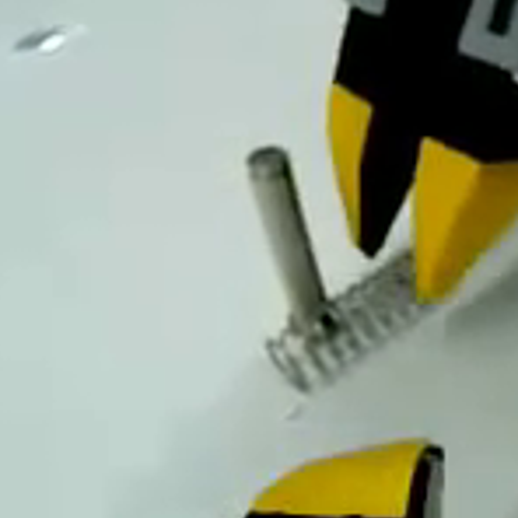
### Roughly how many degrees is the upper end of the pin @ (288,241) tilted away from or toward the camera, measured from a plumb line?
1 deg toward the camera

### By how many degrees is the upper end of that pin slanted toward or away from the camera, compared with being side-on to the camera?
37 deg toward the camera

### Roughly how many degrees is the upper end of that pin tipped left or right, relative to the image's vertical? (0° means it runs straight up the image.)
17 deg left

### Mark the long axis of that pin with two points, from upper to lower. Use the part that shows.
(262,148) and (317,333)

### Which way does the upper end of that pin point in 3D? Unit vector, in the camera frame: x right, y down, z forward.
[-0.25, -0.76, -0.60]

